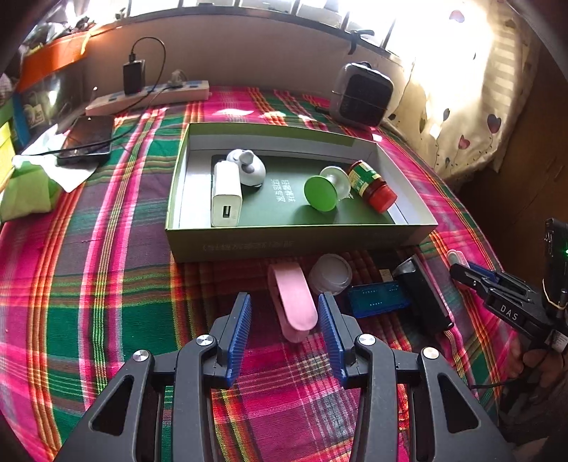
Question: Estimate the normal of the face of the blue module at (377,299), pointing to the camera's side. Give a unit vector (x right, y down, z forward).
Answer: [0.24, -0.57, -0.78]

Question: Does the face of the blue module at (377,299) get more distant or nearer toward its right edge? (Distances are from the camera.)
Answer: more distant

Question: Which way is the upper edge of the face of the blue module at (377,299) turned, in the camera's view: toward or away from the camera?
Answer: away

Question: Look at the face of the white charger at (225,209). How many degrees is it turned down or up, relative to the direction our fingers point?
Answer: down by 37 degrees

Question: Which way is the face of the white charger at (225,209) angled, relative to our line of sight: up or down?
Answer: down

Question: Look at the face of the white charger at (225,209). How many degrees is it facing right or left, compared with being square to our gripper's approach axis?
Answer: right by 12 degrees

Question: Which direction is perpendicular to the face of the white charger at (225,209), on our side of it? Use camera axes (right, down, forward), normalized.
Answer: [0.17, 0.75, -0.64]

